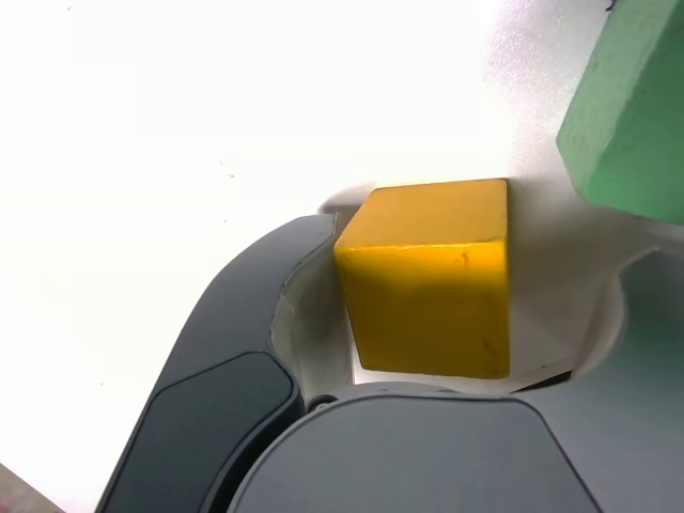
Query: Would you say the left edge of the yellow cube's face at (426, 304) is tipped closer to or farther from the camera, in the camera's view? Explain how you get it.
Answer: Normal (right, down, forward): x=-0.31, y=0.46, z=-0.83
Result: Farther from the camera
